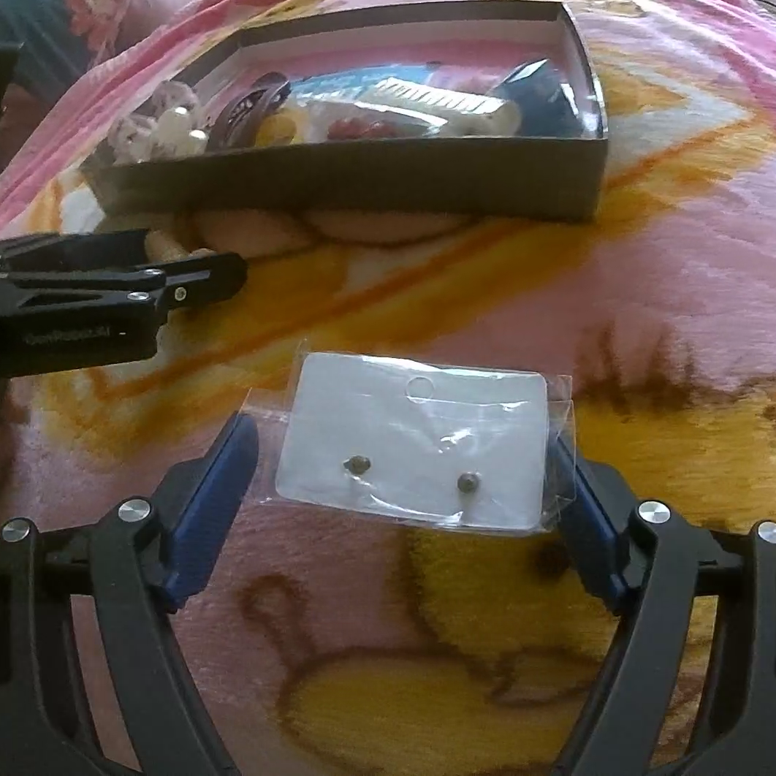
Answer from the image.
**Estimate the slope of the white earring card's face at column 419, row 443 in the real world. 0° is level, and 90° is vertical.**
8°.

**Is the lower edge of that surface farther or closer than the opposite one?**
Closer.

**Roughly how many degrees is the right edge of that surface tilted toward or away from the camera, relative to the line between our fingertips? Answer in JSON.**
{"direction": "toward", "degrees": 3}

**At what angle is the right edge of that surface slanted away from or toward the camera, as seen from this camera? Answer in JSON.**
{"direction": "none", "degrees": 0}

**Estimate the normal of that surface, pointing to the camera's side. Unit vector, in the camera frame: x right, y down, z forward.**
x=-0.06, y=-0.37, z=-0.93

